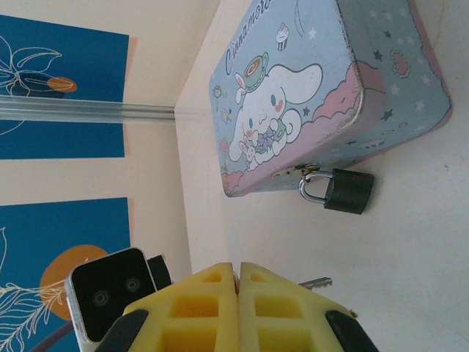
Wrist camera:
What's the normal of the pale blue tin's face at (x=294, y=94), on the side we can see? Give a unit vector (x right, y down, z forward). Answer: [-0.90, 0.06, -0.43]
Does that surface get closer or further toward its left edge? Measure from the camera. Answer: further
